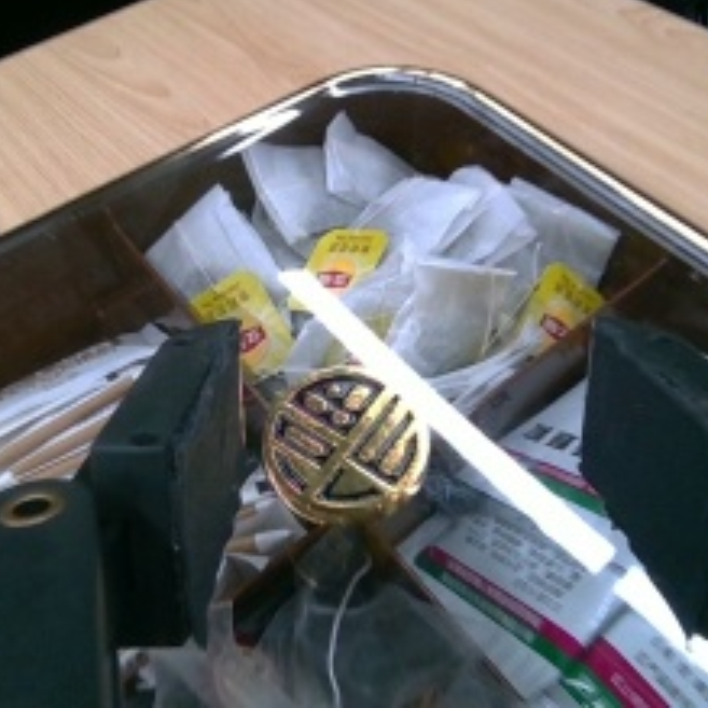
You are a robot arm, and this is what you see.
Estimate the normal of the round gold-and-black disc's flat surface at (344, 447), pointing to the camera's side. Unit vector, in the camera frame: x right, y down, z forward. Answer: (-0.05, -0.52, -0.85)
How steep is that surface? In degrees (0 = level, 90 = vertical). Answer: 3°.
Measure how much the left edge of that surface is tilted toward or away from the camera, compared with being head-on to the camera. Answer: Away from the camera by 4°.
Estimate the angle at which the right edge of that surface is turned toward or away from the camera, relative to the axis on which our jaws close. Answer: Toward the camera by 3°.
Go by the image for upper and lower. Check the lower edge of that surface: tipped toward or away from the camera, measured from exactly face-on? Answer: Toward the camera.
